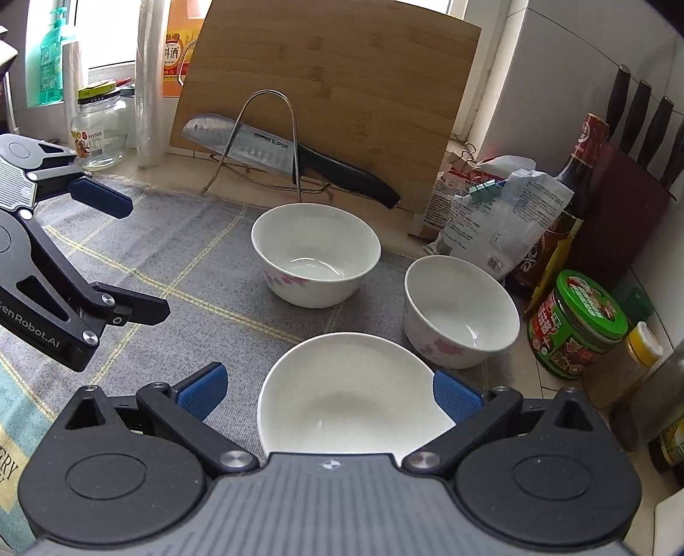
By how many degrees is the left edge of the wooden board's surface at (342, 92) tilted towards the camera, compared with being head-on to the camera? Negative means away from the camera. -9
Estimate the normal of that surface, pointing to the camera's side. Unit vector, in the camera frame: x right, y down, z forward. (-0.16, 0.33, -0.93)
